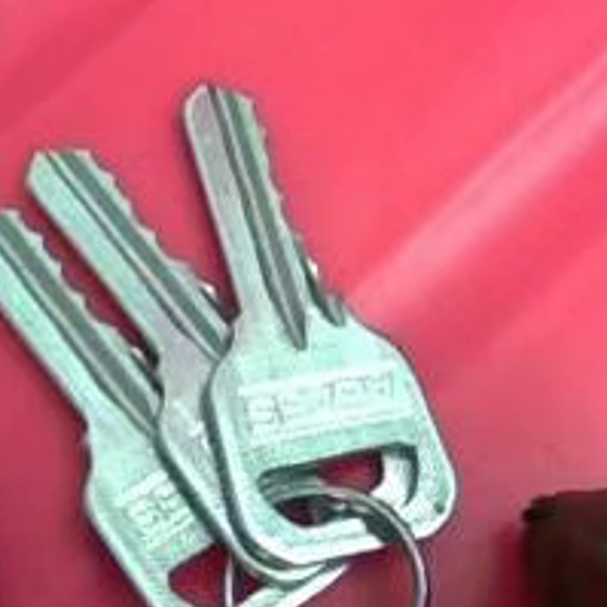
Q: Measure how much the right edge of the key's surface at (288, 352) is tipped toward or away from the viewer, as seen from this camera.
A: 5 degrees away.
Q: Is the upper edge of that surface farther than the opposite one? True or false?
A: True.
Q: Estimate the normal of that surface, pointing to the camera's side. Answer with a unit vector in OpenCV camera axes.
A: [0.09, -0.43, -0.90]
